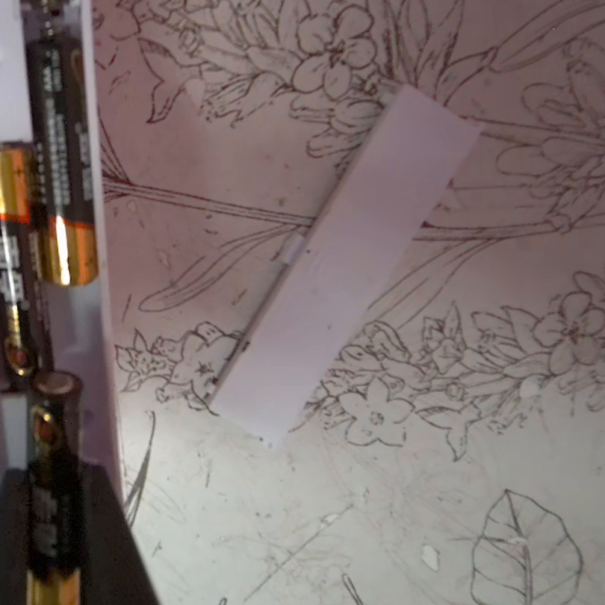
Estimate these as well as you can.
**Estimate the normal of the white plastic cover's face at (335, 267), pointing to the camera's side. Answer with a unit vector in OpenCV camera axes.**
(0.43, 0.32, -0.84)

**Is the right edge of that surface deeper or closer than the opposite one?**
deeper

